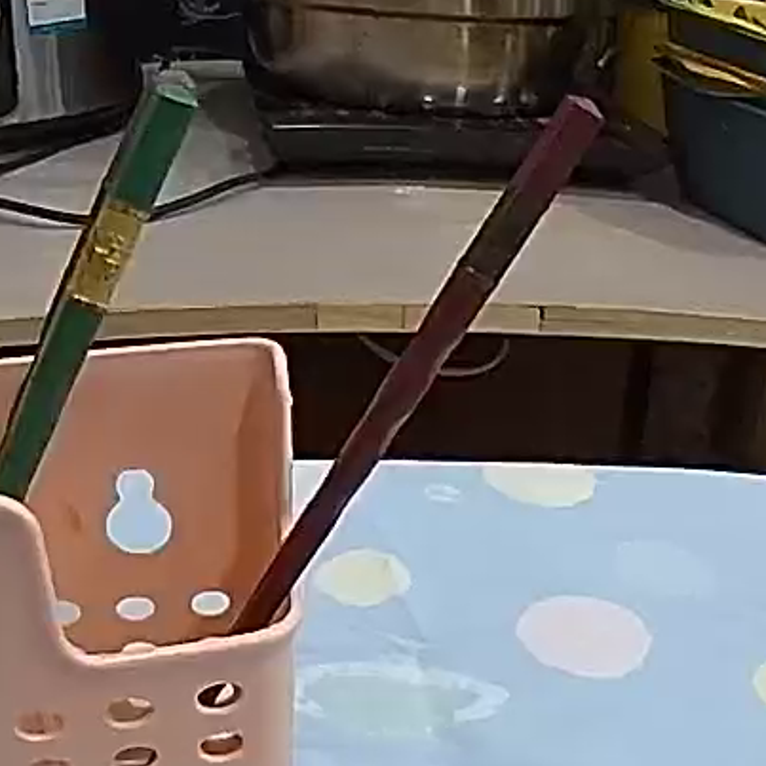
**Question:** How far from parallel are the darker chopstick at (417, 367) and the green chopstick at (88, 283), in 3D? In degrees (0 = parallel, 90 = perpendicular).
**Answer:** 6°

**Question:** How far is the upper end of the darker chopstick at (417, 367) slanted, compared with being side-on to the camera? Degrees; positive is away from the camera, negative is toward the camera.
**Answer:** -15

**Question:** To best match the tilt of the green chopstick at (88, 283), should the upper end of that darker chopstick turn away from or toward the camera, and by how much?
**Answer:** turn it 5° toward the camera

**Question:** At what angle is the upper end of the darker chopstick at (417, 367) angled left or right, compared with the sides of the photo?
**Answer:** 33° right

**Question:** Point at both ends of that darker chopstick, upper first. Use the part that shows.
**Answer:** (590, 101) and (241, 636)

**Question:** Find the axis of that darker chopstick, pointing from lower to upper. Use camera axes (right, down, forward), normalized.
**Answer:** x=0.52, y=-0.81, z=-0.27

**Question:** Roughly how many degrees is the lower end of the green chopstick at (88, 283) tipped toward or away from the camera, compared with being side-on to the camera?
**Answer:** 24° away

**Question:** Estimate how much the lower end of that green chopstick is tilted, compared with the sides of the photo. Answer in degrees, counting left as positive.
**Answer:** 23

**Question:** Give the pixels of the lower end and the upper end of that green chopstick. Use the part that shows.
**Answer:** (2, 496) and (180, 73)

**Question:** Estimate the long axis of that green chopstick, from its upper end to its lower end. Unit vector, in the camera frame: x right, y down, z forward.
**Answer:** x=-0.48, y=0.80, z=0.36

